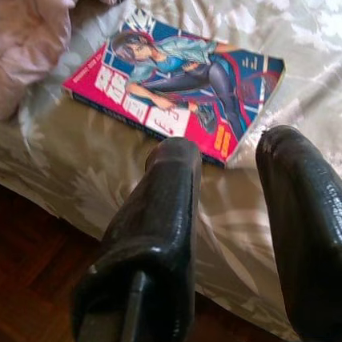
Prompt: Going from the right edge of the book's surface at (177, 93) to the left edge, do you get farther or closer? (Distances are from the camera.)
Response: farther

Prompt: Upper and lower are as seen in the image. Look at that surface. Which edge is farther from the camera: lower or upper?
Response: upper

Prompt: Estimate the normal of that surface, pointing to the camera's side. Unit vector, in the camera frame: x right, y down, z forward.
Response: x=-0.14, y=-0.51, z=-0.85

